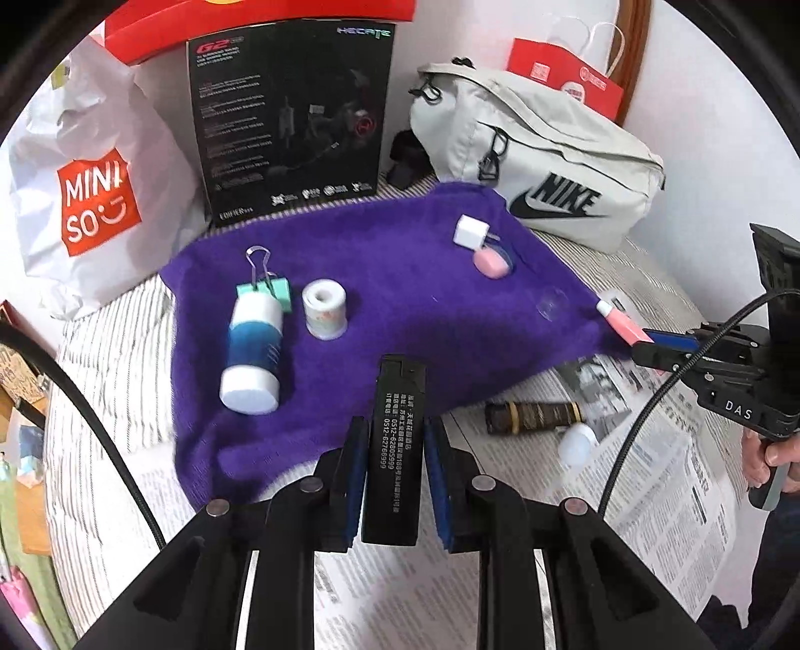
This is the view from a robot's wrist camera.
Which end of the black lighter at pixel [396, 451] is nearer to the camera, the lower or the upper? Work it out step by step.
Ends: upper [402, 355]; lower [390, 545]
Axis, lower to upper (right, down, forward): [0.05, -0.77, 0.63]
Result: The lower end.
